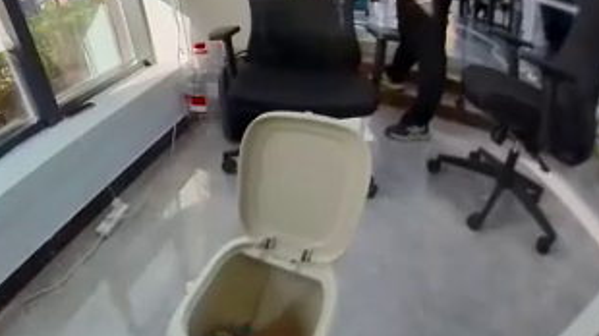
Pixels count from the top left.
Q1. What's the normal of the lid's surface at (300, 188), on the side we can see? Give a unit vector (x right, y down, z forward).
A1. [-0.16, 0.43, -0.89]

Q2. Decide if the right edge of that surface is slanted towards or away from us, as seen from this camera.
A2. Towards.

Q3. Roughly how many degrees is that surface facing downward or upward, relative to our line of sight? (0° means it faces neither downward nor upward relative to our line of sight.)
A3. 29 degrees down.

